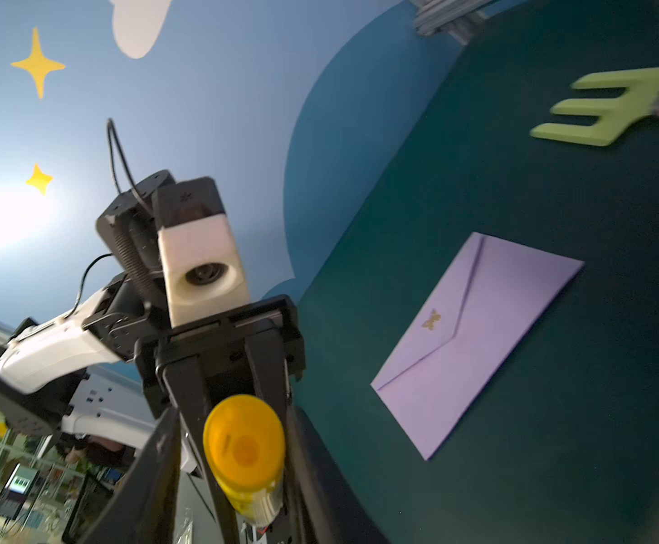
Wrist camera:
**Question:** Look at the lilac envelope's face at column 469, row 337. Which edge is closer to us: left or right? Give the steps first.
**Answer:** Normal (right, down, forward): (-0.76, -0.44, -0.48)
Result: Right

